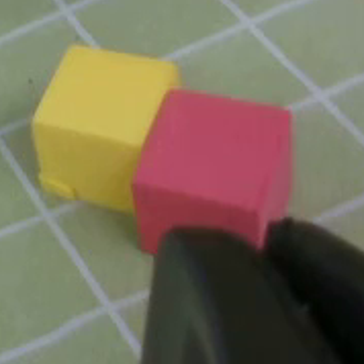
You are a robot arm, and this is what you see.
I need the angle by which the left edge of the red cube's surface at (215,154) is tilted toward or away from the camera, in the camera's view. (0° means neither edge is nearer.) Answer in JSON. {"direction": "away", "degrees": 2}
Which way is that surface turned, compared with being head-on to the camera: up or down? Up.
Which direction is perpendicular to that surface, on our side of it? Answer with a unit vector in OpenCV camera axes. x=-0.05, y=-0.59, z=-0.81
